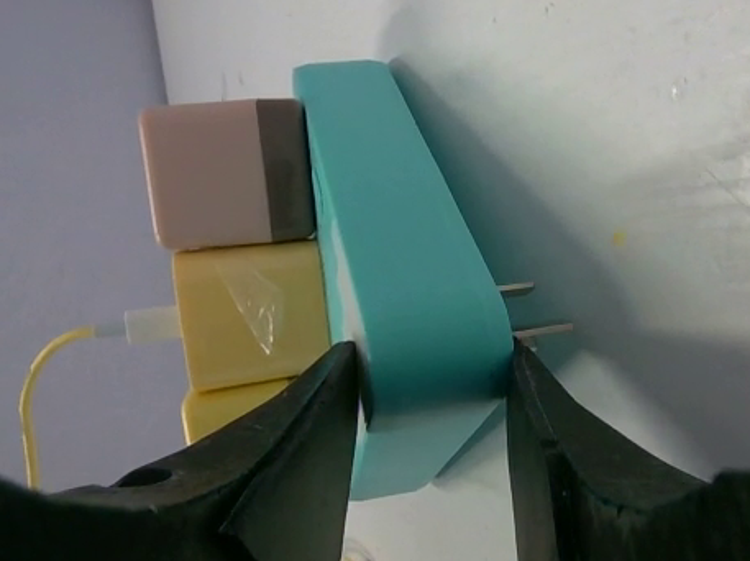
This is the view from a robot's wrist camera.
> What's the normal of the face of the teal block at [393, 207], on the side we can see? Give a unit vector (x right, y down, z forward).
x=0.00, y=-0.71, z=-0.70
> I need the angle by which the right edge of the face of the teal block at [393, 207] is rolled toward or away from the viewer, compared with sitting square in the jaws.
Away by 6°
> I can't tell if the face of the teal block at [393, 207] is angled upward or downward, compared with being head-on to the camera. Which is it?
Up
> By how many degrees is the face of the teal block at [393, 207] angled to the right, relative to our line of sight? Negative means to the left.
2
